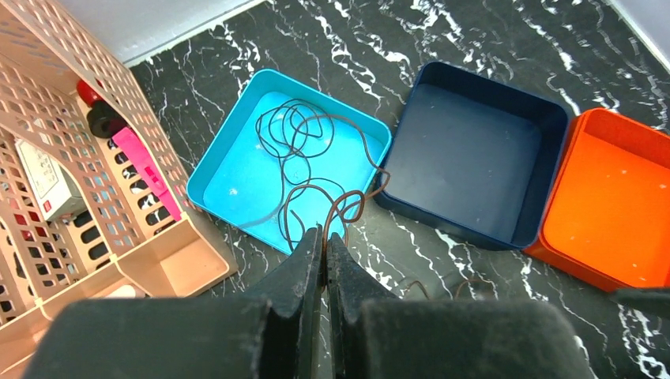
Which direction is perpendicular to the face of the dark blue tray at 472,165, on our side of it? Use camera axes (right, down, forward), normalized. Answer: x=0.01, y=-0.21, z=-0.98
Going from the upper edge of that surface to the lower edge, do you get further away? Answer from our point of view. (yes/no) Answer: No
